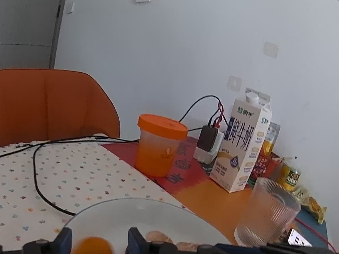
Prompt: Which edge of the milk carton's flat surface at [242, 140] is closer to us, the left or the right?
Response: Right.

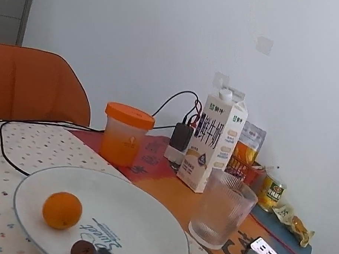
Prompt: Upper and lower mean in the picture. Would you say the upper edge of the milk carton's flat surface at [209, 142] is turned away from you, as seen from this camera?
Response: Yep.

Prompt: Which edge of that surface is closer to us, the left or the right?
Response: Right.

